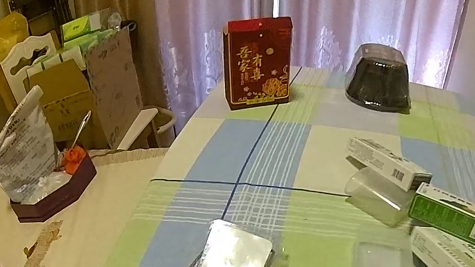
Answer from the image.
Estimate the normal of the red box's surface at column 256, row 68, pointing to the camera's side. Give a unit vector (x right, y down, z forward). x=0.18, y=0.47, z=-0.87
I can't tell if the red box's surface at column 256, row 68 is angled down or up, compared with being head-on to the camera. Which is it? down
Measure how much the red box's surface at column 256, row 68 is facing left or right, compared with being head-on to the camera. right by 13 degrees
